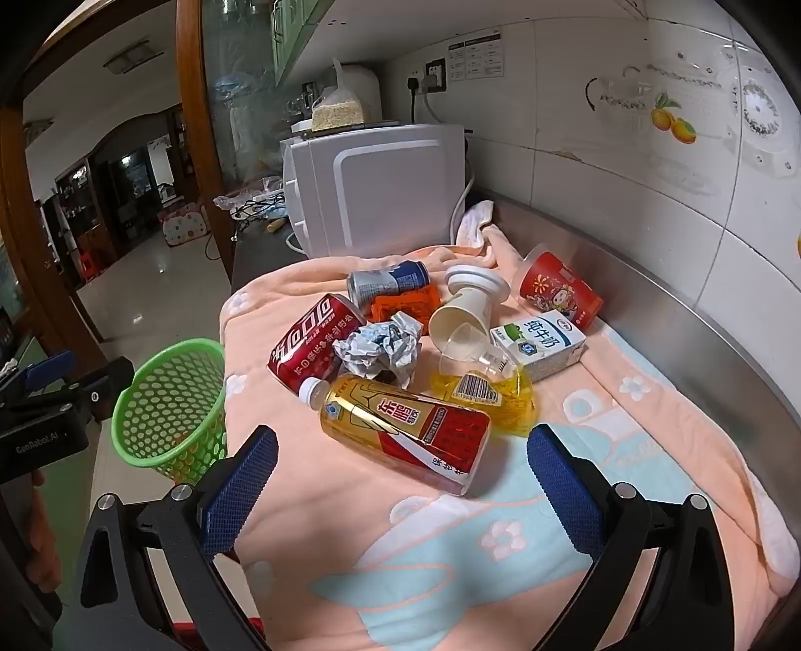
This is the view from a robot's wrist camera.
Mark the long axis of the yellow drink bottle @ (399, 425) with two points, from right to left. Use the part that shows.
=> (483, 454) and (317, 392)
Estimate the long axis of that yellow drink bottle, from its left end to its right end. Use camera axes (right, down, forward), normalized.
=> [0.88, 0.21, -0.42]
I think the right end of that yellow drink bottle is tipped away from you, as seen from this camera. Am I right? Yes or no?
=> No
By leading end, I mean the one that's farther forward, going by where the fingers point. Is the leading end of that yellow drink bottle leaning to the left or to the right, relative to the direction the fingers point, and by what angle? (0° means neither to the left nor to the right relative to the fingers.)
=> Left by 63°
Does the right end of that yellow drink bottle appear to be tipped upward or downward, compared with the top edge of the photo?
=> Down
